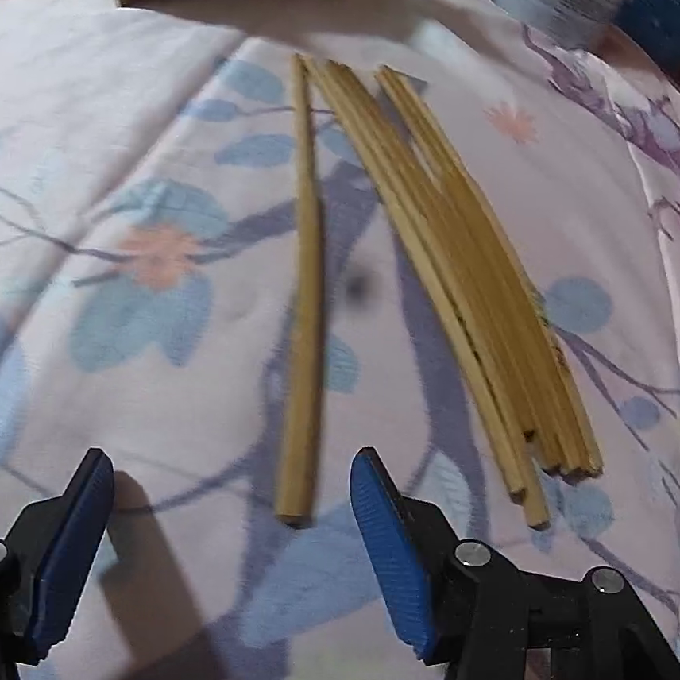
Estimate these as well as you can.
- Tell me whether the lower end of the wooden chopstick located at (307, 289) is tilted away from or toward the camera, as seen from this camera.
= Toward
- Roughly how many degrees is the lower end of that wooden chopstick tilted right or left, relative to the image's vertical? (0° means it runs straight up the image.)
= 0 degrees
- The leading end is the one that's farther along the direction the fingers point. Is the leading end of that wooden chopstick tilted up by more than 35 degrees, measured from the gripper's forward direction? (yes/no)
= Yes
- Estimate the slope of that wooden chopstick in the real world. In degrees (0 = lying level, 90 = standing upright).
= 0 degrees
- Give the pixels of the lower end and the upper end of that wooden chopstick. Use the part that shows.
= (301, 525) and (302, 55)
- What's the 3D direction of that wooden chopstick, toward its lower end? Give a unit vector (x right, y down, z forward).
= [0.02, 0.89, -0.46]
